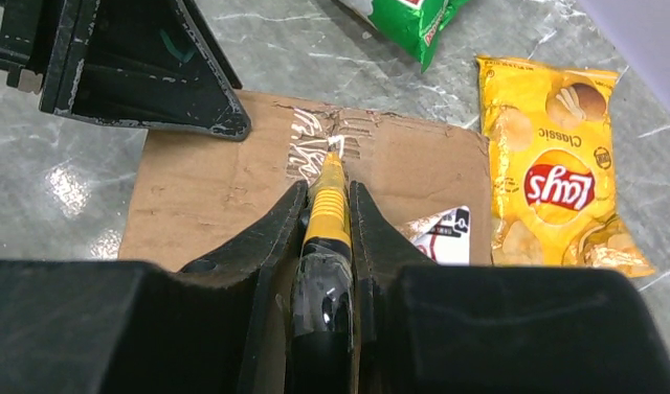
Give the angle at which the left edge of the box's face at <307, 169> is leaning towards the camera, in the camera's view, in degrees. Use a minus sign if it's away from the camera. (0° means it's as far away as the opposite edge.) 6
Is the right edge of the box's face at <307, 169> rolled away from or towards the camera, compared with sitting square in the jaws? Away
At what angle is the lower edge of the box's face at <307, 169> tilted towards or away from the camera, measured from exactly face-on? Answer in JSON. {"direction": "towards", "degrees": 11}
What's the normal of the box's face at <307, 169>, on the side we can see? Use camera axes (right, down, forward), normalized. x=0.17, y=-0.12, z=-0.98
